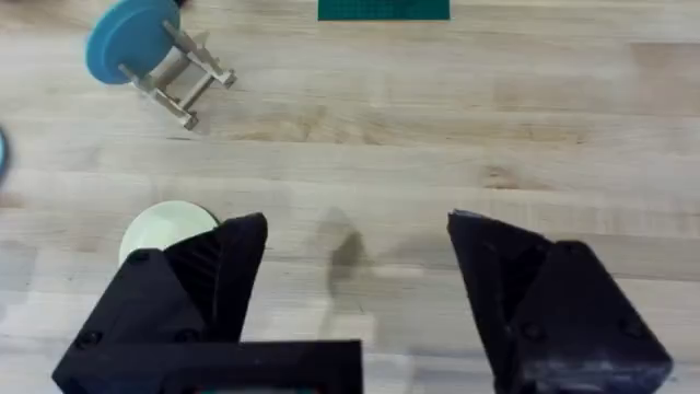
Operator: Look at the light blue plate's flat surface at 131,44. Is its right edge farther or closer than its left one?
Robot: farther
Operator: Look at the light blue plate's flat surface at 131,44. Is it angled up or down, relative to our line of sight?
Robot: down
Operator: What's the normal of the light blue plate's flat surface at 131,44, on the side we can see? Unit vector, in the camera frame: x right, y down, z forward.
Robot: (0.75, 0.66, -0.01)
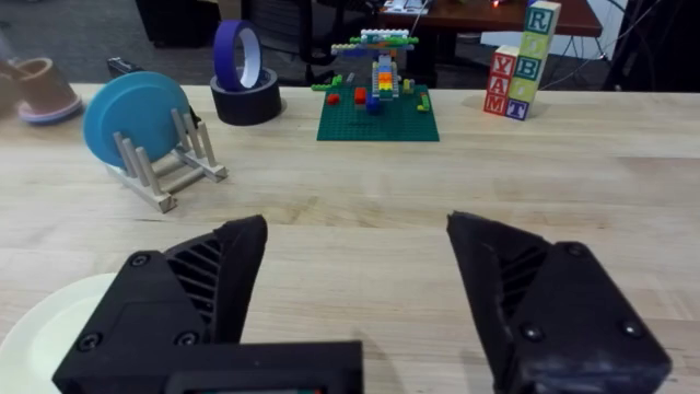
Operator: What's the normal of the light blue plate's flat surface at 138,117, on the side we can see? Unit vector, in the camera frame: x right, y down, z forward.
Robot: (0.73, 0.54, -0.42)
